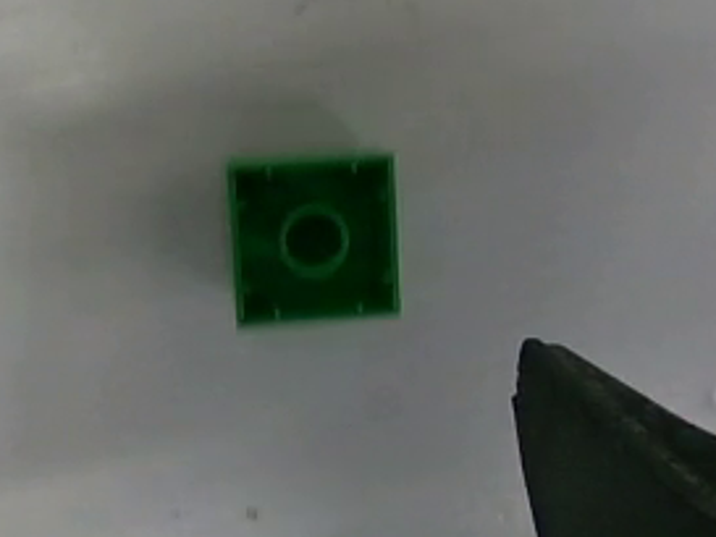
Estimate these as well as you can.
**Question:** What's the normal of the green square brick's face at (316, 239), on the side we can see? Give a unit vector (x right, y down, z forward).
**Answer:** [0.15, 0.23, -0.96]

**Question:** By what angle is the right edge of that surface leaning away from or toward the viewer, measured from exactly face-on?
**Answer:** Away by 7 degrees.

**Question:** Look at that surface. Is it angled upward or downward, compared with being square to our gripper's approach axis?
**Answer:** Up.

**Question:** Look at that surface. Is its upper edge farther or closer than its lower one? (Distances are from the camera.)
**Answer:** Closer.

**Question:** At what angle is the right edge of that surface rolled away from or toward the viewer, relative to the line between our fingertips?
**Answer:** Away by 5 degrees.

